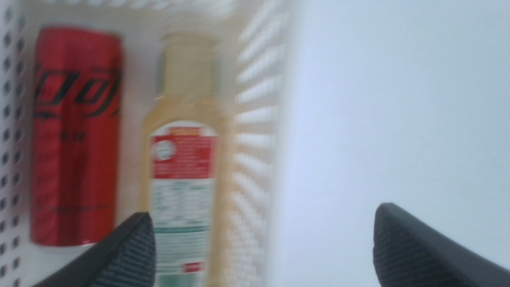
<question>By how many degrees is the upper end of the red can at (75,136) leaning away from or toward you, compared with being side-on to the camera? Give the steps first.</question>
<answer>Ends: upper (78,27); lower (73,245)
Axis, lower to upper (right, down, forward): (0.05, -1.00, -0.04)
Result: toward me by 3 deg</answer>
